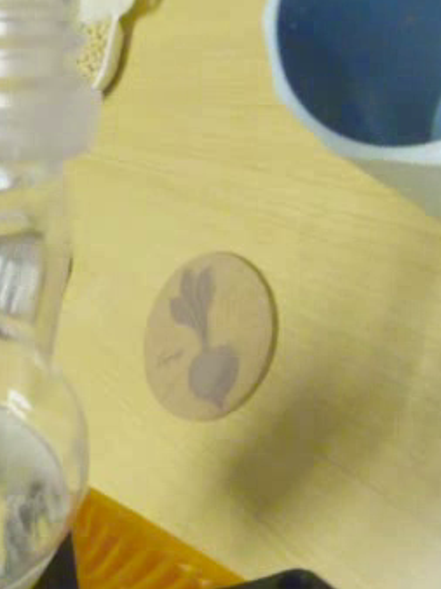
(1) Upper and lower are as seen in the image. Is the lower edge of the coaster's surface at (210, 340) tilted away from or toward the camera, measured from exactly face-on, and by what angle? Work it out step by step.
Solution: Normal (right, down, forward): (-0.71, -0.19, -0.68)
Result: Toward the camera by 12°.
